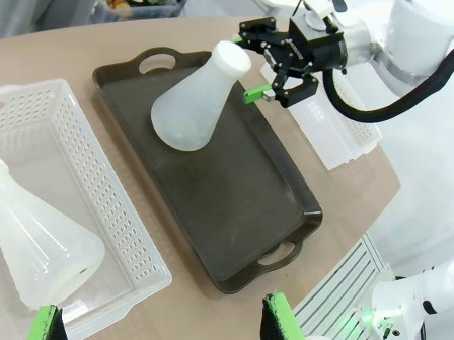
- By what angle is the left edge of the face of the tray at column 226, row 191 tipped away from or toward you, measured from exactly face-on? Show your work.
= Normal (right, down, forward): [0.54, -0.45, -0.71]
Result: Toward me by 36°
